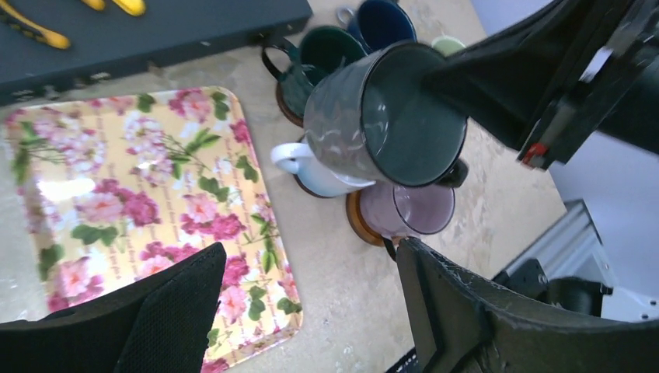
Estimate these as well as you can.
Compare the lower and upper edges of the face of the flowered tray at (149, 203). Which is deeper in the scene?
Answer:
the upper edge
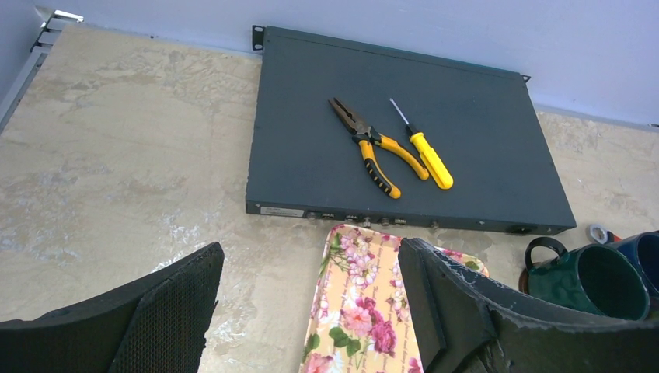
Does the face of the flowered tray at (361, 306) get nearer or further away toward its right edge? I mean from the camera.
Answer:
further away
